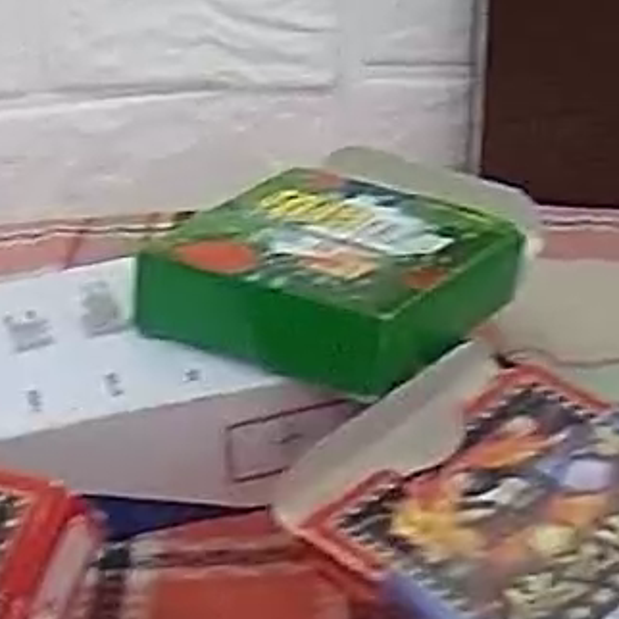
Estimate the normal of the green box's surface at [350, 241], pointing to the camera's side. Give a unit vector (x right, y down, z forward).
[0.05, -0.87, -0.48]

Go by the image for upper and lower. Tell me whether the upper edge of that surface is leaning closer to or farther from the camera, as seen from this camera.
farther

